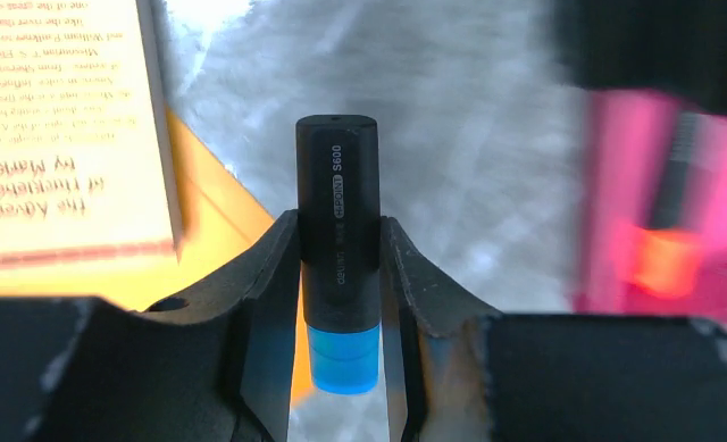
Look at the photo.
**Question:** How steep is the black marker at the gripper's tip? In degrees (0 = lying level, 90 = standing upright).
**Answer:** 5 deg

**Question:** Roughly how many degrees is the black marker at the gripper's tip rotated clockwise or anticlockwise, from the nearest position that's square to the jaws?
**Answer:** 1 deg anticlockwise

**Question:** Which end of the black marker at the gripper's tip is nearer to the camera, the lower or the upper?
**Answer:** upper

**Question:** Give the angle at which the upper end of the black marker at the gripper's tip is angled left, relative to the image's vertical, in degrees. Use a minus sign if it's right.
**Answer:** 1

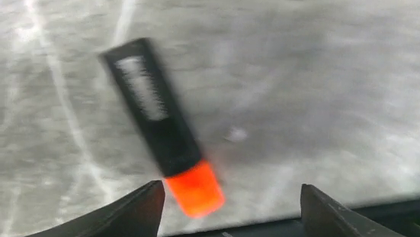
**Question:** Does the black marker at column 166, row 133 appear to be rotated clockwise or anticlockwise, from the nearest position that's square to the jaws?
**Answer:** anticlockwise

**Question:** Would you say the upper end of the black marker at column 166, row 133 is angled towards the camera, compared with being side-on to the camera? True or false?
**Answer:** true

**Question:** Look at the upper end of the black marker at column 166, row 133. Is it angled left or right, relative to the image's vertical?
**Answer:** left

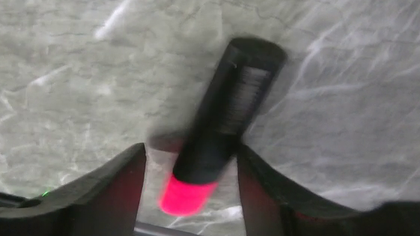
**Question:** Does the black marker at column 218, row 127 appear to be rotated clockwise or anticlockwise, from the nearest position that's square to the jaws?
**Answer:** clockwise

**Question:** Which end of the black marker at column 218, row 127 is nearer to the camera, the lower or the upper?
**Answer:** upper

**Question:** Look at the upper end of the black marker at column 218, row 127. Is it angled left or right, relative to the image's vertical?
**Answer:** right

